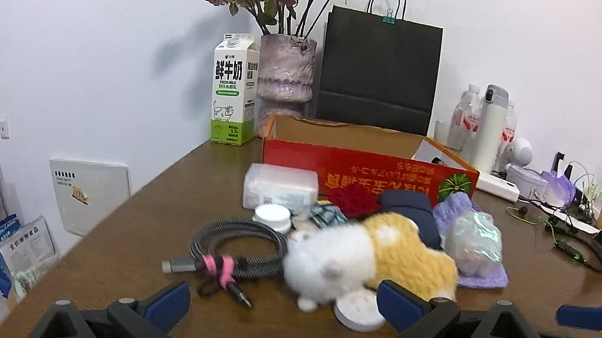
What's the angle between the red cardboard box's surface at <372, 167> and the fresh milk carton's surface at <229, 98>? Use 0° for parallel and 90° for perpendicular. 14°
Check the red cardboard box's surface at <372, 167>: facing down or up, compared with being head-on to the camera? Down
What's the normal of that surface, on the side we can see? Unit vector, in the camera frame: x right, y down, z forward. (0.03, 0.37, -0.93)
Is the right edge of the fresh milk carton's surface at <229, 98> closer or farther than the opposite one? Closer
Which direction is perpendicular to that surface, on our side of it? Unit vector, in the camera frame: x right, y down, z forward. (-0.20, 0.29, -0.94)
